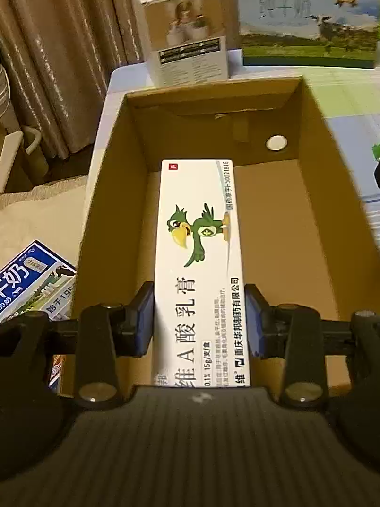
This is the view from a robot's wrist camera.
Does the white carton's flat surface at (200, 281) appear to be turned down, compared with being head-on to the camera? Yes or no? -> no
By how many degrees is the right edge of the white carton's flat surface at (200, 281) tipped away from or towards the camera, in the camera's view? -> away by 1 degree
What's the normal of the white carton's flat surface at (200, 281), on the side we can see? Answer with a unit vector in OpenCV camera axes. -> (0.00, -0.43, -0.90)
